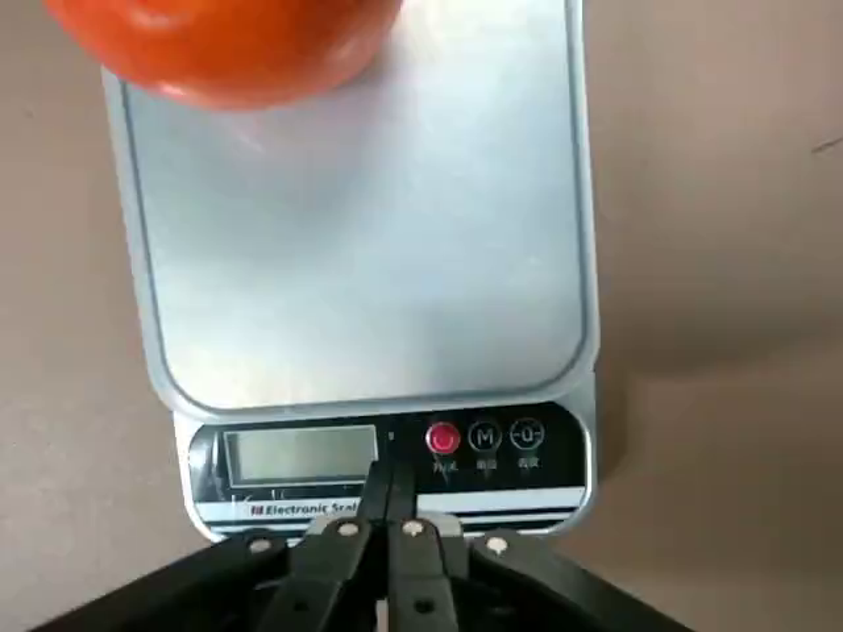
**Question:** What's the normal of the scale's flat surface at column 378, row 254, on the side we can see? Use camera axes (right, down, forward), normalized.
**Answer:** (-0.04, 0.10, -0.99)

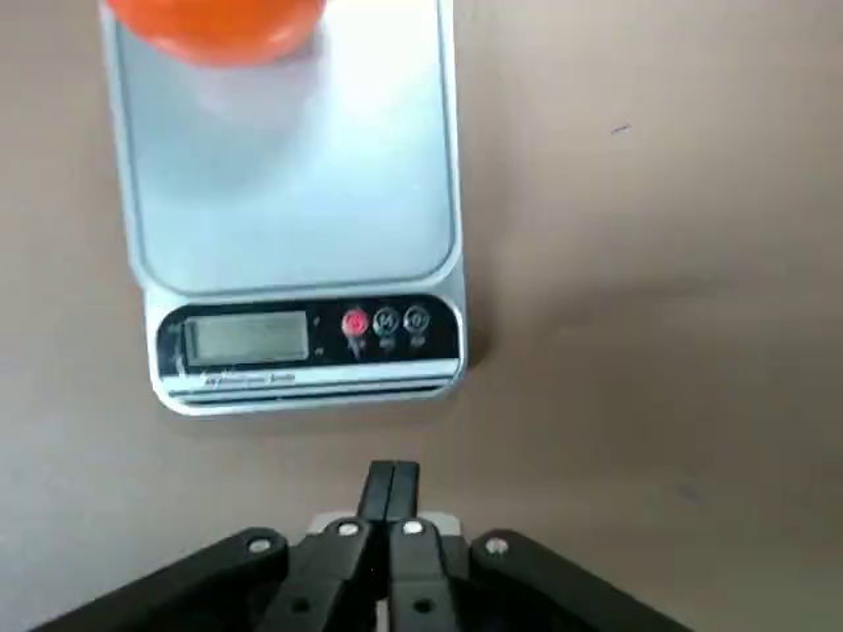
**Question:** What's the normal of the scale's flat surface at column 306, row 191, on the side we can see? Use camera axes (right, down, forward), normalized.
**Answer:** (0.09, 0.06, -0.99)

